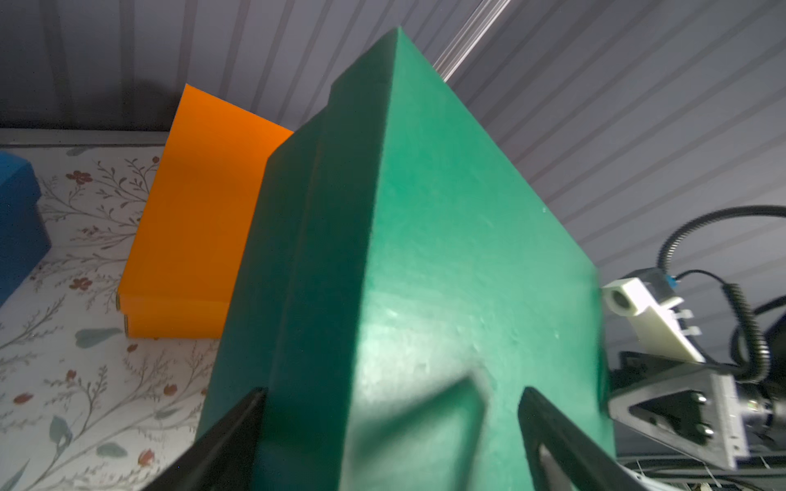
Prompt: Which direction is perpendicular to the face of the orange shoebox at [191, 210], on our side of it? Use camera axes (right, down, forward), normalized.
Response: (0.60, -0.47, -0.65)

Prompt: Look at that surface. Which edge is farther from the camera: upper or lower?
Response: the upper edge

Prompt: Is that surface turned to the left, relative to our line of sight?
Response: no

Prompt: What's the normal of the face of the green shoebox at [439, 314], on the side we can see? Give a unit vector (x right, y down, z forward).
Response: (0.70, -0.12, -0.70)

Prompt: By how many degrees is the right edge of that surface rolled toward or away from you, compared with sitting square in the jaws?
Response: away from me by 44°

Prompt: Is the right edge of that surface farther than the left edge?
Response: yes

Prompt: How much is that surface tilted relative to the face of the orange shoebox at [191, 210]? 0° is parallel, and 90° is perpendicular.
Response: 21°

